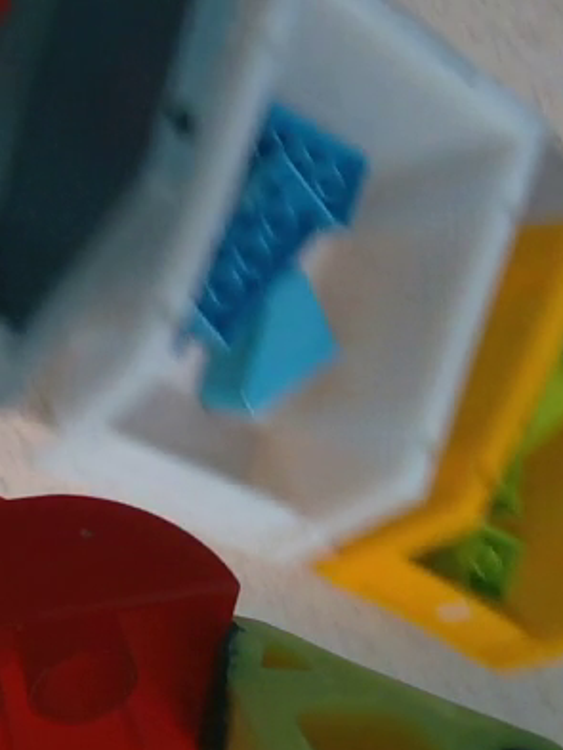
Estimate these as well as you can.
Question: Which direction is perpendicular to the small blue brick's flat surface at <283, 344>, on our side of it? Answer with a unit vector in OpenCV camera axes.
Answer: [0.63, 0.06, -0.78]

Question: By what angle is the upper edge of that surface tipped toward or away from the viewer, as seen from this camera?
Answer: Toward by 2 degrees.

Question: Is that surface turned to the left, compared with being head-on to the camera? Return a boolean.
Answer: False

